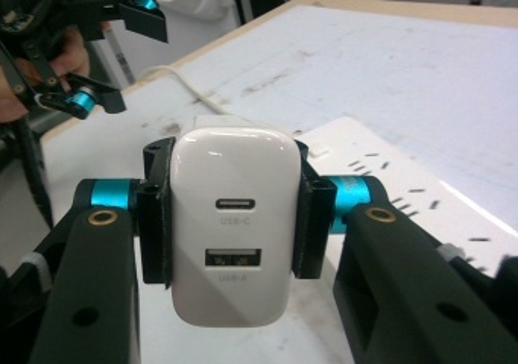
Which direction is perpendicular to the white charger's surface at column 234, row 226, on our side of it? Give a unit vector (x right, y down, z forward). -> (0.14, 0.21, -0.97)
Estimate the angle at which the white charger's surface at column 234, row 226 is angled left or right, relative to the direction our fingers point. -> 3 degrees left
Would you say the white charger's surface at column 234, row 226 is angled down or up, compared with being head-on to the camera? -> Down
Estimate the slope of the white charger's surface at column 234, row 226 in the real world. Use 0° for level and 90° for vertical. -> 62 degrees
